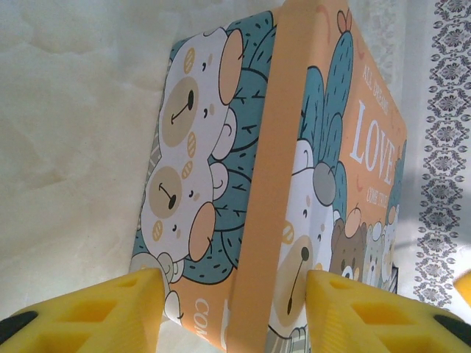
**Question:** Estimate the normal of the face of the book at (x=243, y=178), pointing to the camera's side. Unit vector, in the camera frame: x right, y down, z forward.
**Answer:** x=-0.65, y=-0.17, z=-0.74

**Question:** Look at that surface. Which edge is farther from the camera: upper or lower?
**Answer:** the upper edge

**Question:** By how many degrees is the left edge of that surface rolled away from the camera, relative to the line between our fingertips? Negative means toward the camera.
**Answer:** 41

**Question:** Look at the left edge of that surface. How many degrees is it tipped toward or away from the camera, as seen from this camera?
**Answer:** 39° away from the camera

